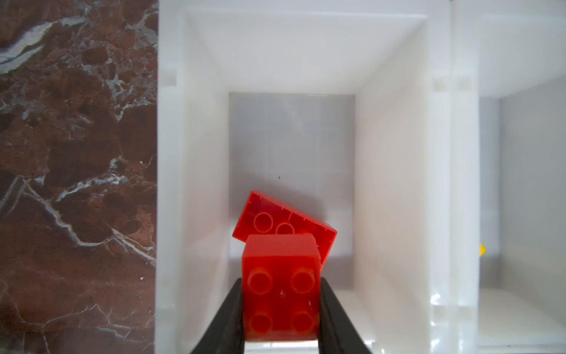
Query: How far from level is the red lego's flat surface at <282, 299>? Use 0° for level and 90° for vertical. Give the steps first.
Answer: Normal (right, down, forward): x=0.03, y=0.02, z=-1.00
Up: x=0.02, y=0.00, z=-1.00
Result: 1°
